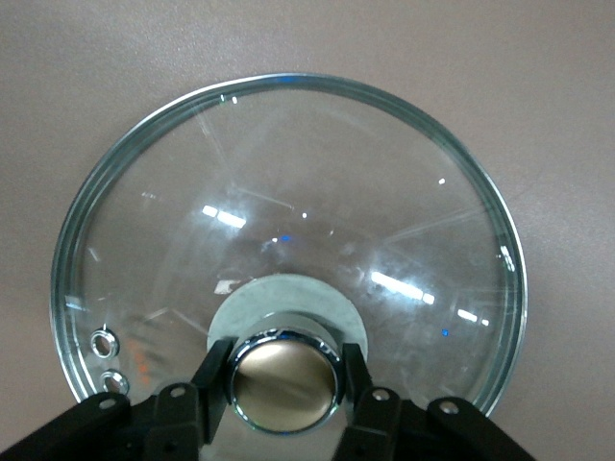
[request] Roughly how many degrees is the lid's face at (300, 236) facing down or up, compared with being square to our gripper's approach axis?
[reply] 6° down
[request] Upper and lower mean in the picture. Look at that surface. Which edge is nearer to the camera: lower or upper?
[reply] Upper
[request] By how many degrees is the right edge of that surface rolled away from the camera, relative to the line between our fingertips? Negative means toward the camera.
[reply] 0
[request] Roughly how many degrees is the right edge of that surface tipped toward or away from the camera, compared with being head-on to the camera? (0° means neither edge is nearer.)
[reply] 1° toward
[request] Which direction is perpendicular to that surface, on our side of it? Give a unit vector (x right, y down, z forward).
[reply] [0.00, 0.18, -0.98]
